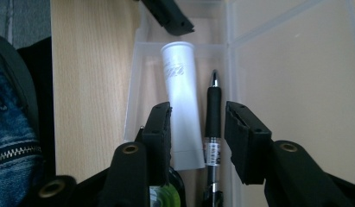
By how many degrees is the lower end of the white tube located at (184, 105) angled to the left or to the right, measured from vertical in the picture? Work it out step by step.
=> Ends: lower (189, 169); upper (178, 42)
Result: 5 degrees right
